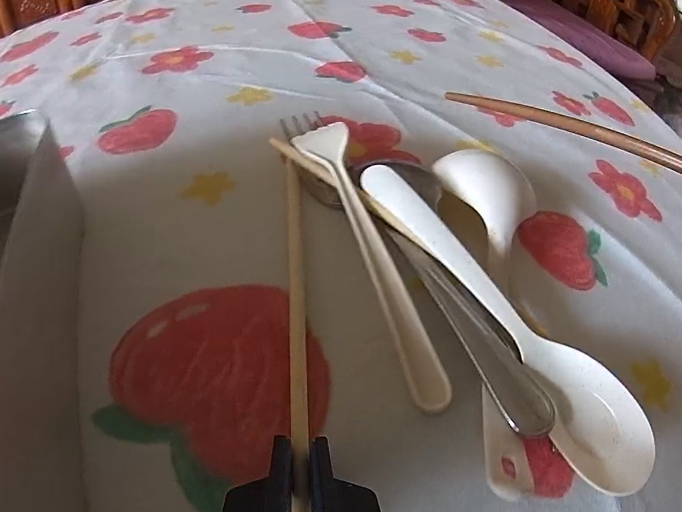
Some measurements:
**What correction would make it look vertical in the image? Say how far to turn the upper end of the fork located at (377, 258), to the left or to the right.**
turn it 23° to the right

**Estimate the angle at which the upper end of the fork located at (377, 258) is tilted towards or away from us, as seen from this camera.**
25° away from us

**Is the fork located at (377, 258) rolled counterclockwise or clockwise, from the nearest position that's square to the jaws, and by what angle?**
21° counterclockwise

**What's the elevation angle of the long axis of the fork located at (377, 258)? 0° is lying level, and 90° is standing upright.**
14°

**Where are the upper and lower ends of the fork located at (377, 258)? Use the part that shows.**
(307, 108) and (437, 412)

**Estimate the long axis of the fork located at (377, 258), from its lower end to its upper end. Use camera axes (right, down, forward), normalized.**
[-0.34, -0.86, 0.39]

